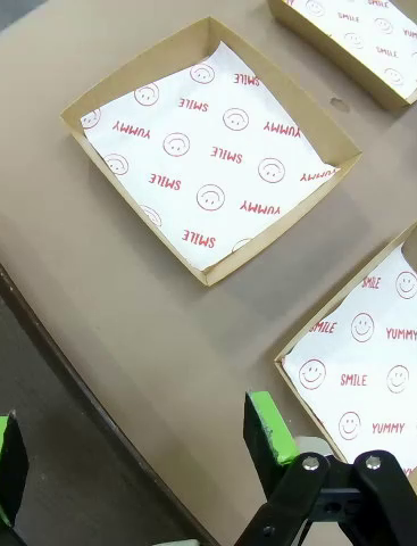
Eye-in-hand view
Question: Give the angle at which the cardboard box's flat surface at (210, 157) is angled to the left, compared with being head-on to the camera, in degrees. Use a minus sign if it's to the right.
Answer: -5

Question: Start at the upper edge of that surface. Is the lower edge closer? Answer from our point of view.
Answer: yep

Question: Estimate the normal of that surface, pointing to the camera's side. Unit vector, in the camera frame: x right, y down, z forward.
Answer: x=0.08, y=-0.16, z=-0.98

